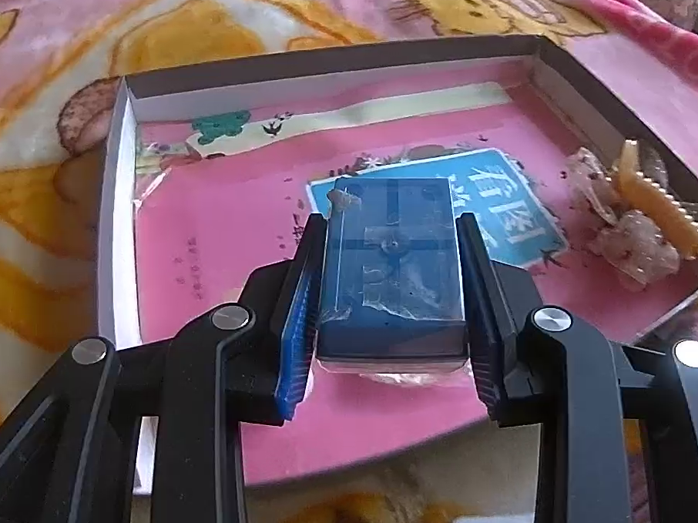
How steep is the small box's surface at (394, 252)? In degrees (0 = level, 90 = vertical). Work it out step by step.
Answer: Normal (right, down, forward): x=-0.04, y=-0.57, z=-0.82
Up: x=0.06, y=-0.56, z=-0.83
Result: 6°
